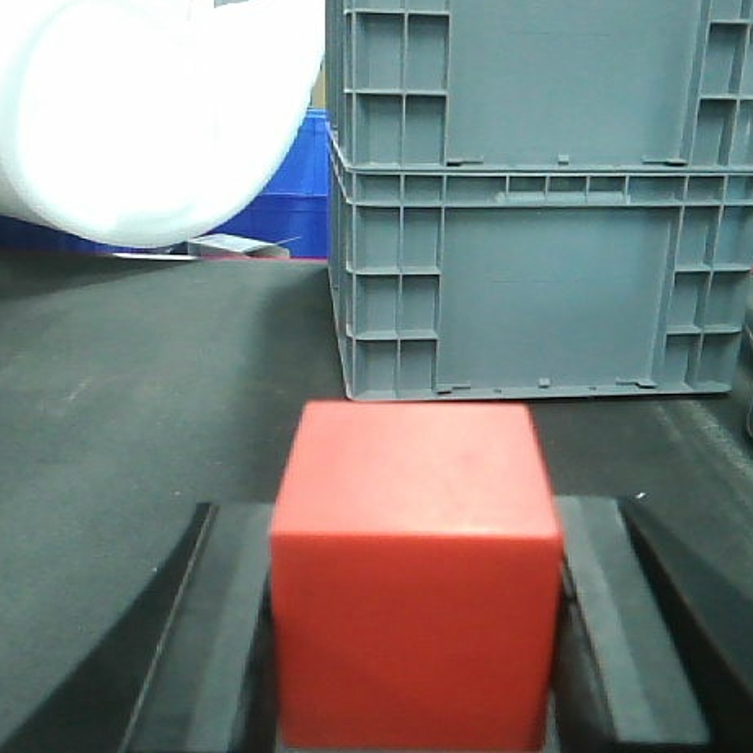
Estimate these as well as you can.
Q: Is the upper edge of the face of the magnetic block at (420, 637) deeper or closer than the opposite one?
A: Closer.
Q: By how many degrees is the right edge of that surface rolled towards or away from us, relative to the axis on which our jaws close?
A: 0 degrees.
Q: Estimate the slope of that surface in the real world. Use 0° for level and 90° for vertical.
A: 84 degrees.
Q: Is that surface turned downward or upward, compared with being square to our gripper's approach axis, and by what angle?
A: 3 degrees down.
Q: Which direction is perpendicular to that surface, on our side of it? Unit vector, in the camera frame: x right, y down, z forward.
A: x=-0.03, y=0.46, z=-0.89
